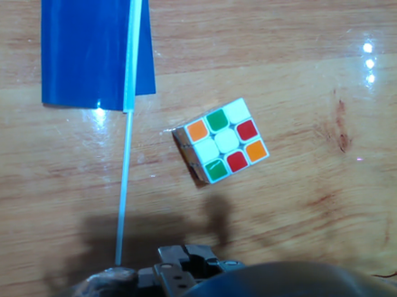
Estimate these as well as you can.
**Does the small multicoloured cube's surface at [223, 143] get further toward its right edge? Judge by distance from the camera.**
yes

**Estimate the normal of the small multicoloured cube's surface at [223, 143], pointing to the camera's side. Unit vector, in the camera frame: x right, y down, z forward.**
[0.21, 0.01, -0.98]

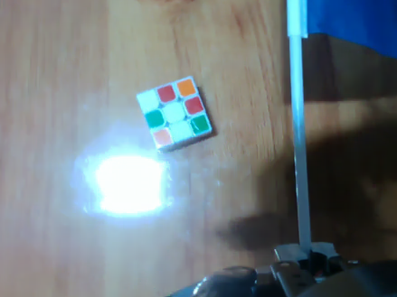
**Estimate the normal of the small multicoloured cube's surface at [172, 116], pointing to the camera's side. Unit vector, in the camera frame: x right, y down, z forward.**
[0.01, -0.04, -1.00]

